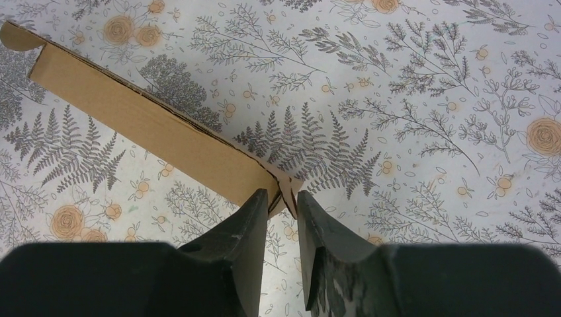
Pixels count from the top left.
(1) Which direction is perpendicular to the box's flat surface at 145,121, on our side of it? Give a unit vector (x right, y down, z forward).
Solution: x=-0.23, y=0.08, z=-0.97
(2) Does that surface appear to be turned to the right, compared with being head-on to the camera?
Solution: no
